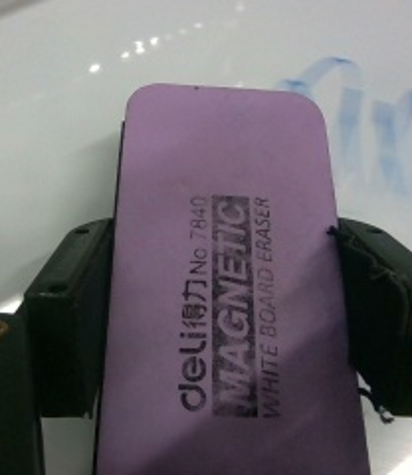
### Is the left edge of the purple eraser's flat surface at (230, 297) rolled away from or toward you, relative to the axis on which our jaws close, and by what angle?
3° toward me

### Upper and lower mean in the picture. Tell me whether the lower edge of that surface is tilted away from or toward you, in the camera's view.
toward me

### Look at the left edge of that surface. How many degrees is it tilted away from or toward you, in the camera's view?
10° toward me

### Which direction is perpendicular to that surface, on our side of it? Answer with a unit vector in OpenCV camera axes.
[0.11, -0.37, -0.92]

